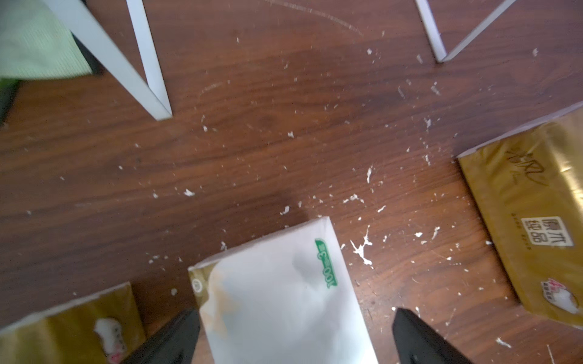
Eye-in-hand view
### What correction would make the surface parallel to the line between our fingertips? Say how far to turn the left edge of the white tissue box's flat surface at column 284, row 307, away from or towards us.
turn it away from us by 13°

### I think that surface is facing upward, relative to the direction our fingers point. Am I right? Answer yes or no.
yes

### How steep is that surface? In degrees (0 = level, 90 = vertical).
2°

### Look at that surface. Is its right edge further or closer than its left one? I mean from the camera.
further

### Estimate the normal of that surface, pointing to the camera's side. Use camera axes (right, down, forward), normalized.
x=0.22, y=-0.18, z=-0.96

